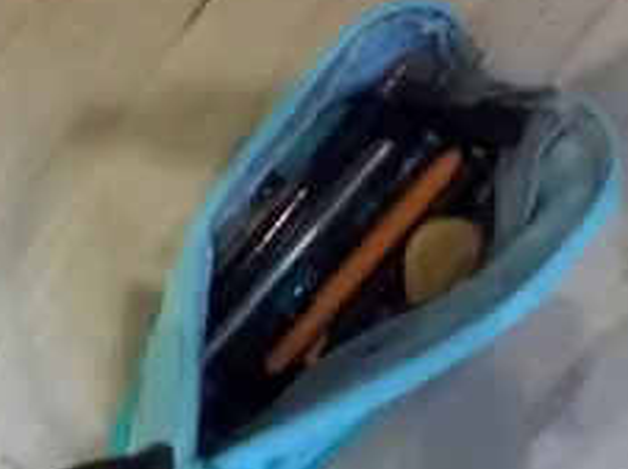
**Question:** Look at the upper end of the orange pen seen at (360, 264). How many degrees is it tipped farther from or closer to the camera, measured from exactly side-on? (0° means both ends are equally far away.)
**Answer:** farther from the camera by 10 degrees

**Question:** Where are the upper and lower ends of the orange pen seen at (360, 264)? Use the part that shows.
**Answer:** (458, 149) and (269, 372)

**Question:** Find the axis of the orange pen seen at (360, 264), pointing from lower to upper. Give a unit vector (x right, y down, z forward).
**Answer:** x=0.64, y=-0.75, z=0.17

